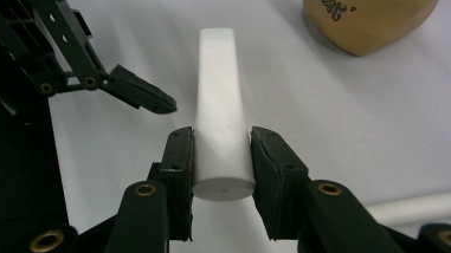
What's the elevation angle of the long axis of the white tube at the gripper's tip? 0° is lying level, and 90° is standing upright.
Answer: 9 deg
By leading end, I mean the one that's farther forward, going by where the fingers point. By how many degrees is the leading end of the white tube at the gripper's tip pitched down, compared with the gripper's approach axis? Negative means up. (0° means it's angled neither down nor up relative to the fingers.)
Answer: -40
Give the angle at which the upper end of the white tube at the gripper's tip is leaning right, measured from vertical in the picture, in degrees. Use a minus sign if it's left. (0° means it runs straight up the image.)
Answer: -3
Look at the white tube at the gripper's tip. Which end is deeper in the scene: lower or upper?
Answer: Upper
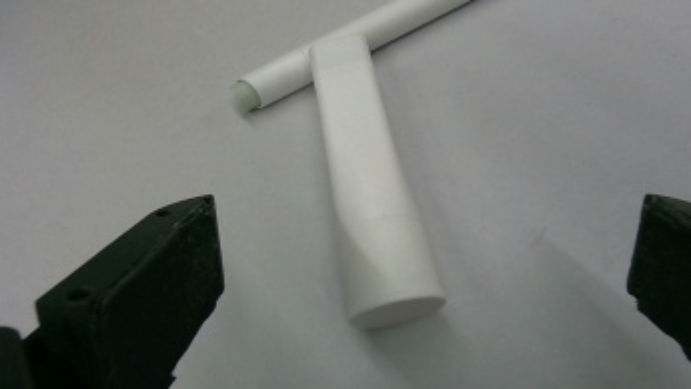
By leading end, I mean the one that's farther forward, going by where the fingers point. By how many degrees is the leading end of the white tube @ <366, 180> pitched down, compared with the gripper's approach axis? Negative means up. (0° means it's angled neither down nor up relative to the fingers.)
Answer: -42
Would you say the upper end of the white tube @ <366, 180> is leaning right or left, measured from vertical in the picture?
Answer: Left
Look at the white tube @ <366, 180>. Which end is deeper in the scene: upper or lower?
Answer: Upper
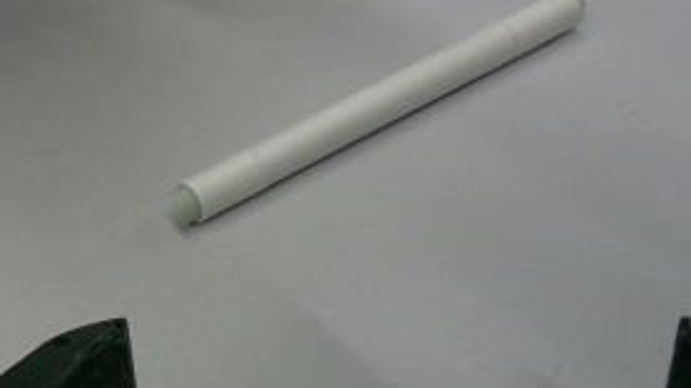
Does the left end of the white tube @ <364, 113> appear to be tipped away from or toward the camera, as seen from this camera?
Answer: Toward
